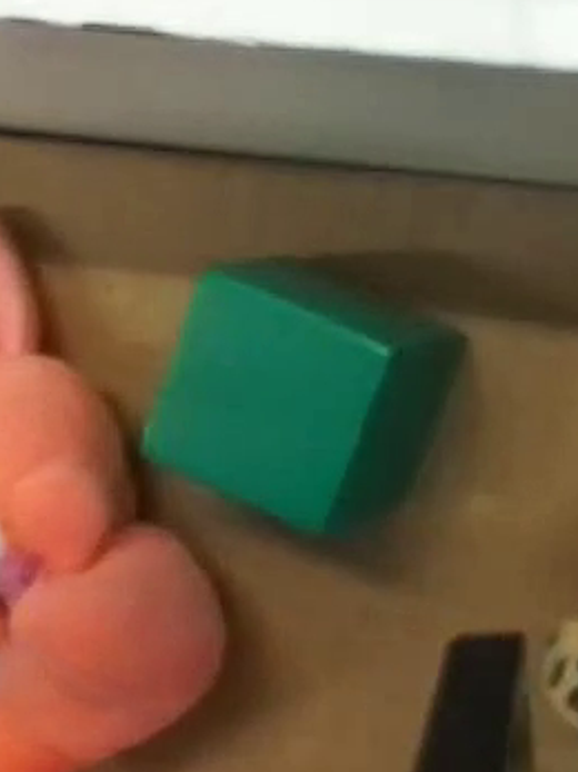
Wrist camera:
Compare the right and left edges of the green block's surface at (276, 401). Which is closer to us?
right
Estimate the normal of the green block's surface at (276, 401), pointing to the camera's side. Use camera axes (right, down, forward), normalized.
[-0.47, 0.09, -0.88]
